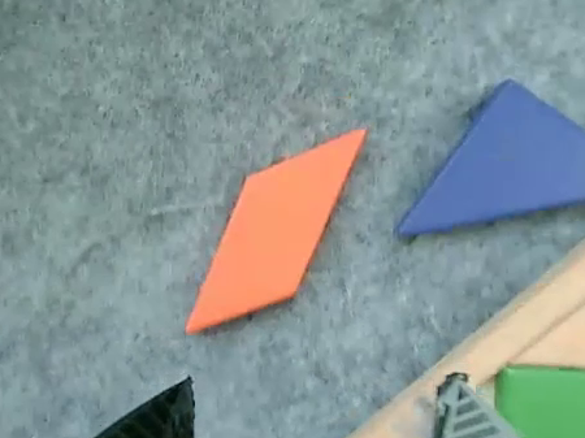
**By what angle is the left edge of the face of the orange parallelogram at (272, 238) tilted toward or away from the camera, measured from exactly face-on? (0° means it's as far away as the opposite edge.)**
Away from the camera by 6 degrees.

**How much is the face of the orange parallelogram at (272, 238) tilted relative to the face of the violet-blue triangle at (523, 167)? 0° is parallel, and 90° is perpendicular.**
3 degrees.

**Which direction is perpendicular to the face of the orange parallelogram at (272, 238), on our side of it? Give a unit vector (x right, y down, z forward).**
[-0.07, -0.02, -1.00]

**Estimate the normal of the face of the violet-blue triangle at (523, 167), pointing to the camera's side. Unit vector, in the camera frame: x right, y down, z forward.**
[-0.04, 0.02, -1.00]

